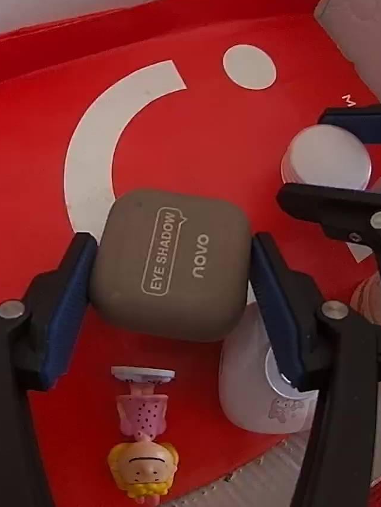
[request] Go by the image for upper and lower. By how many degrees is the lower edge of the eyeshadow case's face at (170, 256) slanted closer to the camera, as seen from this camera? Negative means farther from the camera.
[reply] 23
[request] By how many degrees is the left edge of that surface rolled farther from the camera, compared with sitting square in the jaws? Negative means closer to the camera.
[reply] -3
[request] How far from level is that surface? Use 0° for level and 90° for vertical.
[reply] 11 degrees
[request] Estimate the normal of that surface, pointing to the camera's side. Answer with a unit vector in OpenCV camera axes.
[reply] (0.10, -0.41, -0.91)
